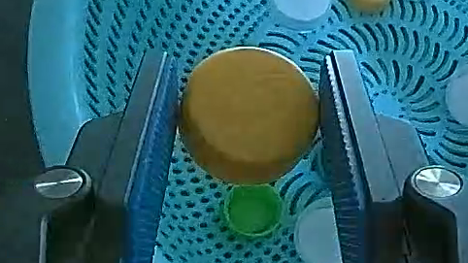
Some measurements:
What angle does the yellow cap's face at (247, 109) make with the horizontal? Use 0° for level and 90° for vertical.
12°
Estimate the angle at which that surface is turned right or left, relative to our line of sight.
1° right
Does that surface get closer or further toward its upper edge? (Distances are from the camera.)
further
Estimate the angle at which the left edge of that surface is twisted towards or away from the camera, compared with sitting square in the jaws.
0°
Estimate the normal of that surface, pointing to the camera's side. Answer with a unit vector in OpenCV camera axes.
(0.00, -0.21, -0.98)
